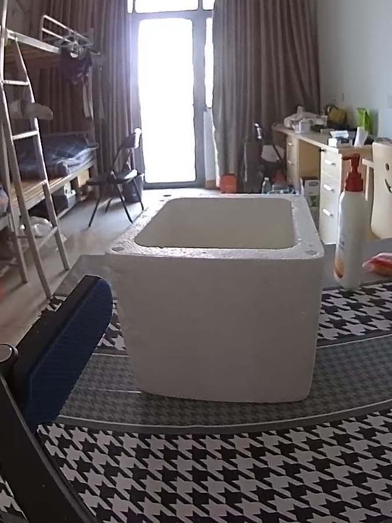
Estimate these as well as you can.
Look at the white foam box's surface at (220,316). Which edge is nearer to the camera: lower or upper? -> upper
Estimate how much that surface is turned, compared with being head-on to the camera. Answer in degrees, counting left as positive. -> 8
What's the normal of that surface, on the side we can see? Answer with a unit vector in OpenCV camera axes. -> [-0.18, 0.44, -0.88]
